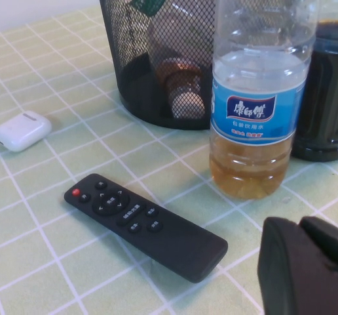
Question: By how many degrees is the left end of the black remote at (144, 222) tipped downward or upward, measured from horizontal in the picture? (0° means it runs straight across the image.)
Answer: upward by 32 degrees

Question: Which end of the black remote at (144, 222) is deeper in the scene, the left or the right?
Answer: the left end

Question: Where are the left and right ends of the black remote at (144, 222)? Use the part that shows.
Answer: (74, 178) and (217, 269)

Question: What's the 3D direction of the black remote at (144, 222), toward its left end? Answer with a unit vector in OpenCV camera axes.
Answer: x=-0.75, y=-0.35, z=0.57

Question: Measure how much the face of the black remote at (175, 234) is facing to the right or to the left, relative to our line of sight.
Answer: to the left by 8 degrees

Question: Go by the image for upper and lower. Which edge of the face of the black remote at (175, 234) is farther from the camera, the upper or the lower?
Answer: the upper edge

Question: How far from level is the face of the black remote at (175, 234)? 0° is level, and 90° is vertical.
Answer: 4 degrees

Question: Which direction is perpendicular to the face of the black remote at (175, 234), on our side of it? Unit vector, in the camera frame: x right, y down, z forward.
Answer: x=-0.12, y=-0.75, z=-0.65

